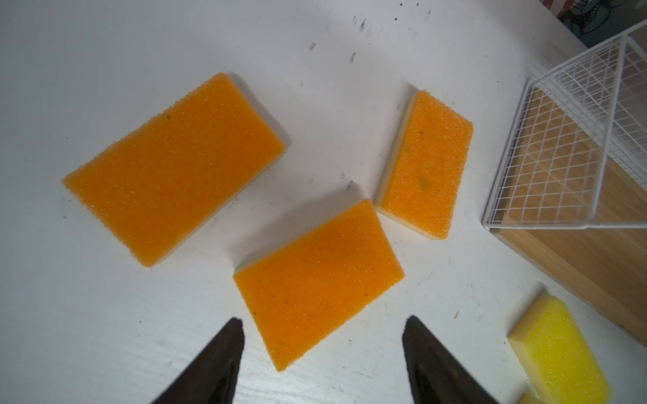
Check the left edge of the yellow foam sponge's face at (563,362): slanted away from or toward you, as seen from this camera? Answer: Toward me
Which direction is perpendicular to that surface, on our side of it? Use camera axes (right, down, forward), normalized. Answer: x=0.27, y=-0.09, z=-0.96
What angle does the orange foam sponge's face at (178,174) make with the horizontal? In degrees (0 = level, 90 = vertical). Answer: 4°
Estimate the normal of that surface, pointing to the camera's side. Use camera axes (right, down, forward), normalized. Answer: x=0.34, y=-0.06, z=-0.94
